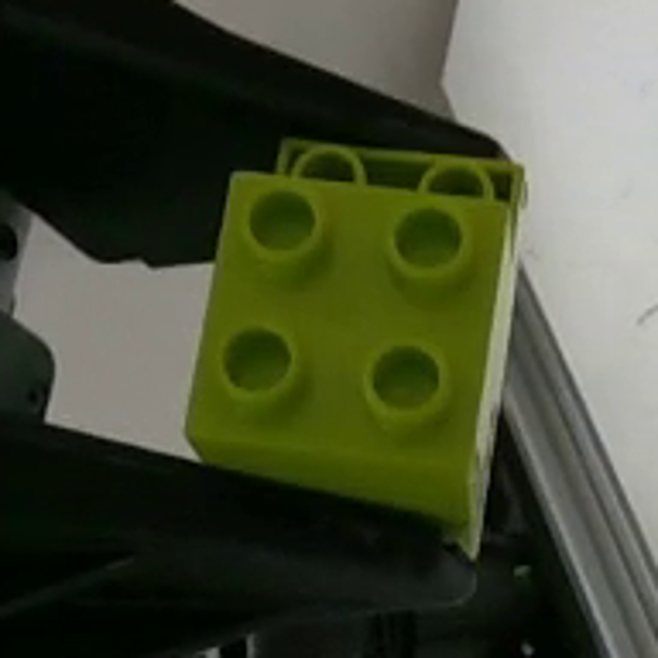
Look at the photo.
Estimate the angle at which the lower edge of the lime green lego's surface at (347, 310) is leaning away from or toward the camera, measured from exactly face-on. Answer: 23° toward the camera
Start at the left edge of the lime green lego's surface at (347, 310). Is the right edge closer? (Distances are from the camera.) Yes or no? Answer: yes
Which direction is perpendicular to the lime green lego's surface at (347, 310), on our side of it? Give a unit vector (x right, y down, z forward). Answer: [-0.16, -0.38, -0.91]
